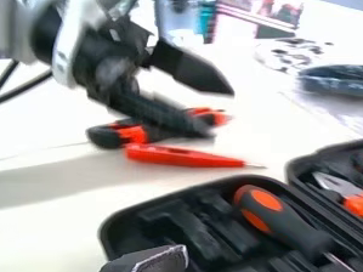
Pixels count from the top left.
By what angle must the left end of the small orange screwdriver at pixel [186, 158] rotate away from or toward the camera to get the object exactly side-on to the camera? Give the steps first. Ends: left [124, 151]; right [245, 164]
Axis, right to left (right, down, forward): (-1.00, -0.10, -0.02)
Result: Turn it 2 degrees away from the camera.
